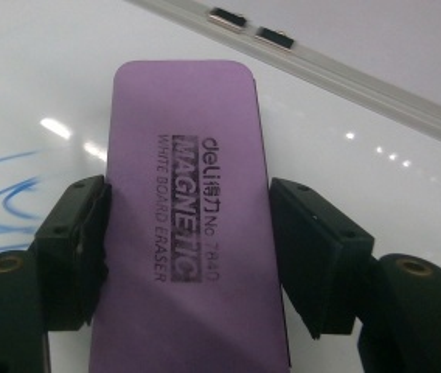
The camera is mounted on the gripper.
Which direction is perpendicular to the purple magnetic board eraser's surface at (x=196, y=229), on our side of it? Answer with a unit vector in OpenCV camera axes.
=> x=0.15, y=-0.34, z=-0.93
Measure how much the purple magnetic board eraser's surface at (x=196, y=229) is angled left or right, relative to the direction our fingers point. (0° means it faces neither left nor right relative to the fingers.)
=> left by 3 degrees
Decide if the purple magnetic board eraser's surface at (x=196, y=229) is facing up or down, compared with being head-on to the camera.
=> up
